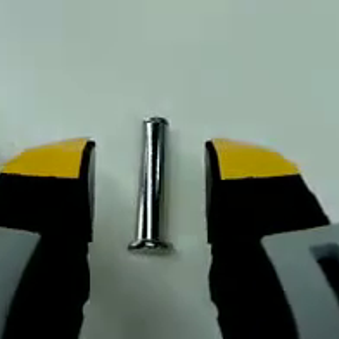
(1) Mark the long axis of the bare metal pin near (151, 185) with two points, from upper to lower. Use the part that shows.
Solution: (155, 118) and (148, 251)
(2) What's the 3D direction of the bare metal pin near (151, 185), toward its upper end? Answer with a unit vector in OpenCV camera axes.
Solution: x=0.01, y=-0.91, z=0.40
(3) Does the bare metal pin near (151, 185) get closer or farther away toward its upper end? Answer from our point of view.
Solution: Farther away
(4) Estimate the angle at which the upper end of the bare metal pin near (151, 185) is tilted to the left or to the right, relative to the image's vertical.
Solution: 3 deg to the right
